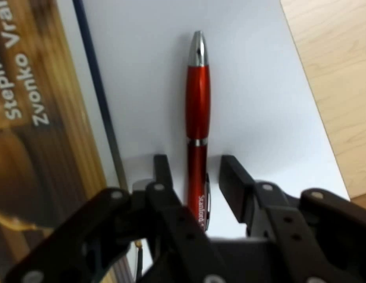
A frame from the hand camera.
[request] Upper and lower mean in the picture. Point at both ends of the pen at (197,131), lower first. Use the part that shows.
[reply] (197,229) and (198,30)
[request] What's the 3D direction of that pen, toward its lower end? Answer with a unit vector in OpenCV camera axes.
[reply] [0.02, 0.90, 0.44]
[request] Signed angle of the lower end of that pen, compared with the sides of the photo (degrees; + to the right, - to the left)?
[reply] 0
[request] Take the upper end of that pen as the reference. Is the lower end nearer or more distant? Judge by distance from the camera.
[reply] More distant.
